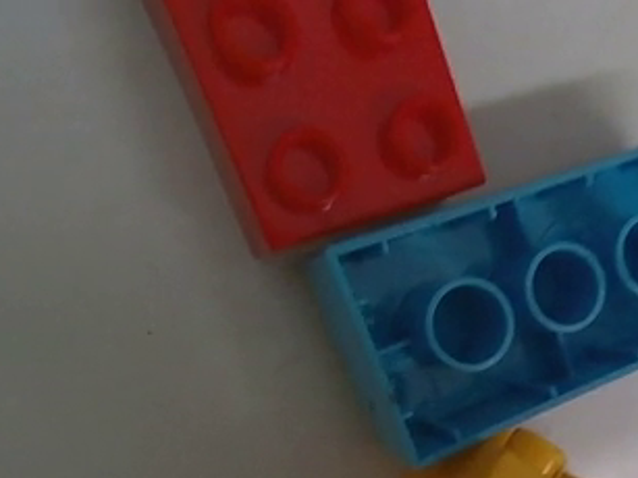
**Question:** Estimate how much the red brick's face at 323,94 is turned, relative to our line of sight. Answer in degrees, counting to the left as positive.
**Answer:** -10

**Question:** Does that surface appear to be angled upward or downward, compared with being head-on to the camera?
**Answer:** up

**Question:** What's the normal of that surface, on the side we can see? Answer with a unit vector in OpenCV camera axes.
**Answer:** (0.16, -0.11, -0.98)

